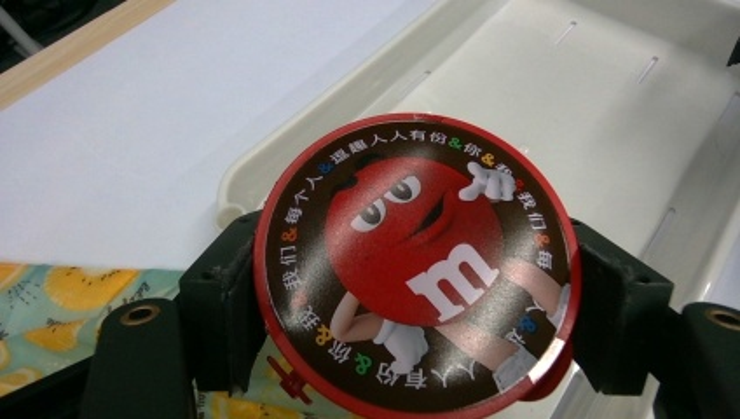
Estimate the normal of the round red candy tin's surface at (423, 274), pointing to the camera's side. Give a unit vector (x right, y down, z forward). (0.02, -0.41, -0.91)
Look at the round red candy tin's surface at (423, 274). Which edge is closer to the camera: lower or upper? The lower edge.
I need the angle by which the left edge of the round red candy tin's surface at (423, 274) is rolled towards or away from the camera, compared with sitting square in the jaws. Towards the camera by 1 degree.
